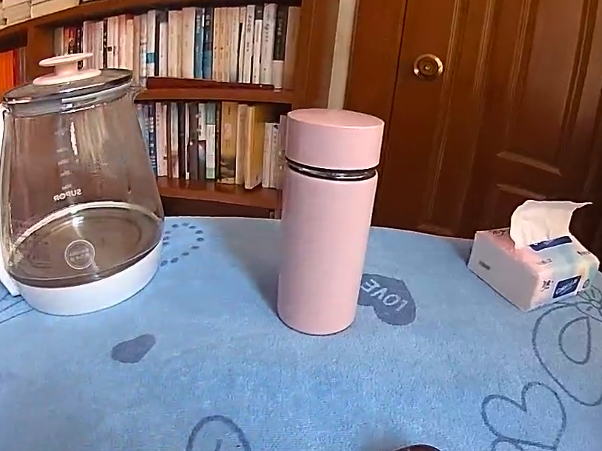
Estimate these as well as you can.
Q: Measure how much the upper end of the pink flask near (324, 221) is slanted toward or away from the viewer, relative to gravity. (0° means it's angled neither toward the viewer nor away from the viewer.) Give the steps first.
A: Ends: upper (336, 109); lower (313, 335)
Axis, lower to upper (right, down, forward): [0.07, -0.91, -0.41]
Up: [0.09, -0.91, -0.41]
Result: 0 degrees
